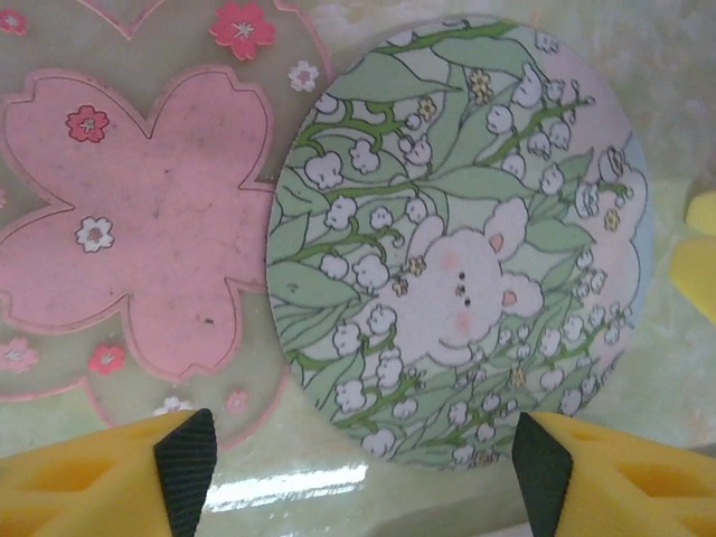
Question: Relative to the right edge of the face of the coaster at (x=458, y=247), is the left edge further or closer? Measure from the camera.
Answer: Closer.

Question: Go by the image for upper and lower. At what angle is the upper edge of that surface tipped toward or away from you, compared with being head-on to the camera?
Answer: Toward me by 7°.

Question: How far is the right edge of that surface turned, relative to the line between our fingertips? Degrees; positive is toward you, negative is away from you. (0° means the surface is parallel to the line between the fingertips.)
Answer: -19

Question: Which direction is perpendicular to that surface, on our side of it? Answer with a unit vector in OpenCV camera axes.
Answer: (0.31, 0.14, -0.94)

